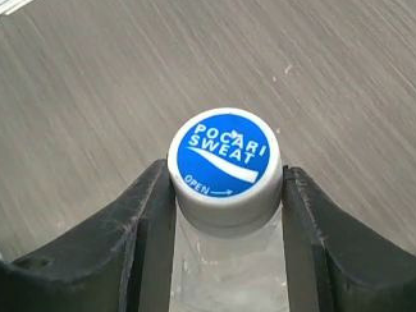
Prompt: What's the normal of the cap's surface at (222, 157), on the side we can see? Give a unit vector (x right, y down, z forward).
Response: x=-0.12, y=-0.43, z=-0.90

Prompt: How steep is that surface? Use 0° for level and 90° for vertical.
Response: 11 degrees

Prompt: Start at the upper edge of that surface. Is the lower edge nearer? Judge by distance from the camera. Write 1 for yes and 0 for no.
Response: 1

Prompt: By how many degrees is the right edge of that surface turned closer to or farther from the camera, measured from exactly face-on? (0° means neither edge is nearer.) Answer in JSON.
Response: {"direction": "closer", "degrees": 6}

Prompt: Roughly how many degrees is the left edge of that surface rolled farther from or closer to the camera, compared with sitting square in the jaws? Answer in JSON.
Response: {"direction": "farther", "degrees": 4}

